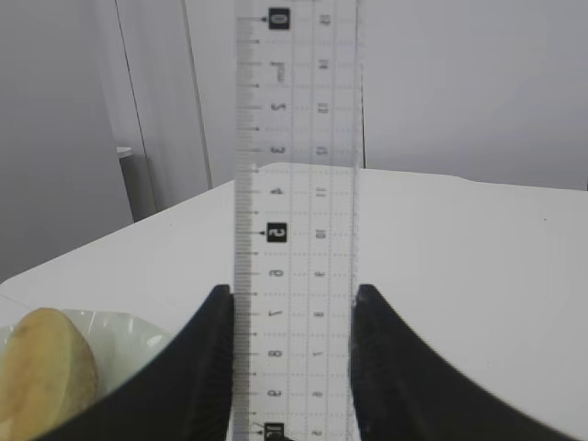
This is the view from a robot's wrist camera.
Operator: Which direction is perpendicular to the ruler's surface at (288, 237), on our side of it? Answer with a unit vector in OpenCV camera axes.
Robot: (0.02, 0.04, -1.00)
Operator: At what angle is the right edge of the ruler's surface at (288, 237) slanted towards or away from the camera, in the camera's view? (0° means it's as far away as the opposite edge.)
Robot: 0 degrees
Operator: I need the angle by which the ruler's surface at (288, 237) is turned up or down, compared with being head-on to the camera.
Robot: down by 5 degrees
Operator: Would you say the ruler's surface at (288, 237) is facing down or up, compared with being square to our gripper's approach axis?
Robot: up
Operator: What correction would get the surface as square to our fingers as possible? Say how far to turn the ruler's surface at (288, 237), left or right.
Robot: 0 degrees
